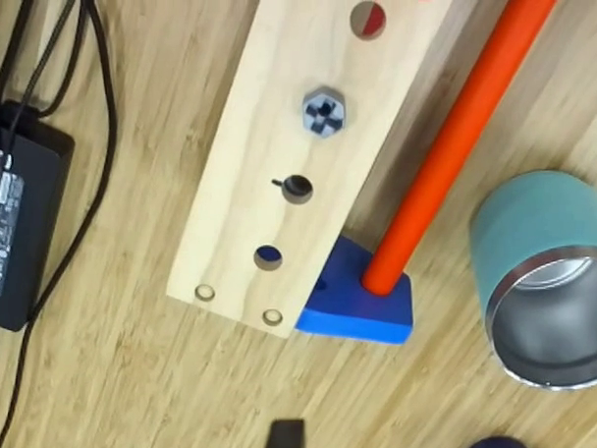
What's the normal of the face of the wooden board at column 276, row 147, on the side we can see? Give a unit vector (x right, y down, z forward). x=-0.13, y=0.47, z=-0.87
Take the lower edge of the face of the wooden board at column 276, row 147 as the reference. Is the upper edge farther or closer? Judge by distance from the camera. Closer
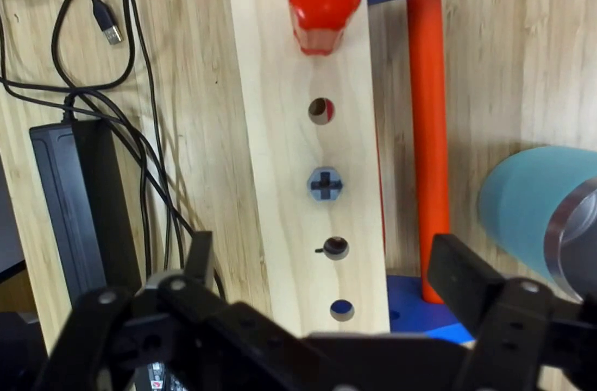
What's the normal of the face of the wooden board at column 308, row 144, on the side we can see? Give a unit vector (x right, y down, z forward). x=-0.06, y=0.23, z=-0.97
